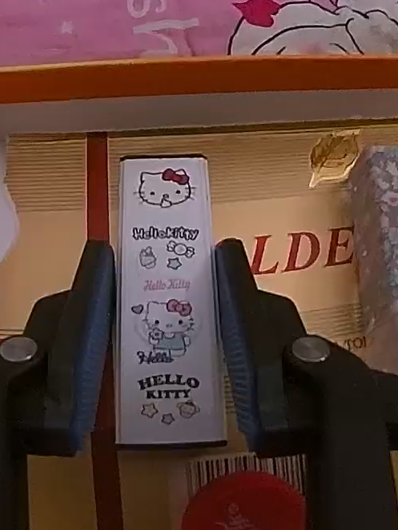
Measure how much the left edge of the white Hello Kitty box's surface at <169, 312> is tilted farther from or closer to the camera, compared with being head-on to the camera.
4° closer.
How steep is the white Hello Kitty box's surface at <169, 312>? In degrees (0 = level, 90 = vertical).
6°.
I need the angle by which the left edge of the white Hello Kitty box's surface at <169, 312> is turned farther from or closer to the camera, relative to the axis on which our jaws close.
3° closer.
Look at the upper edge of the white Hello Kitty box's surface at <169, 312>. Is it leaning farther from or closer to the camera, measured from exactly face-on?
Farther.
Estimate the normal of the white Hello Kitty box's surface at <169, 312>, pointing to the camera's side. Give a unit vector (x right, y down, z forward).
(0.13, -0.37, -0.92)
